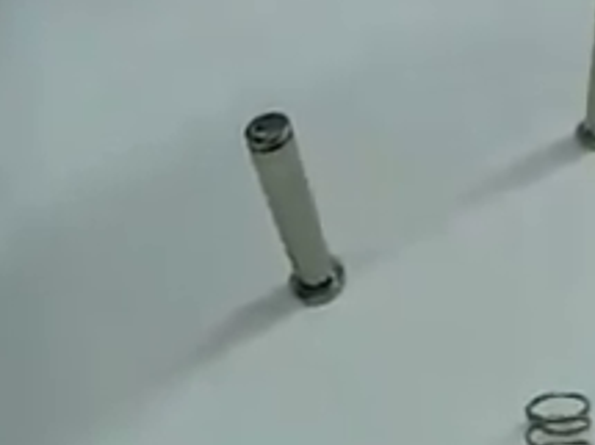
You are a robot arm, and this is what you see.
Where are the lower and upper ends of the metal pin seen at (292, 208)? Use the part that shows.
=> (325, 302) and (264, 113)
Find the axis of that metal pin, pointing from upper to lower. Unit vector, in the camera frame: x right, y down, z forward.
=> (0.24, 0.68, 0.69)
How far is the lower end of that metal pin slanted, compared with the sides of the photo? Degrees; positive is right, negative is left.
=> 18
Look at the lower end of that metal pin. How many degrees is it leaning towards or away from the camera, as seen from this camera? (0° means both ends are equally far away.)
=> away by 43°
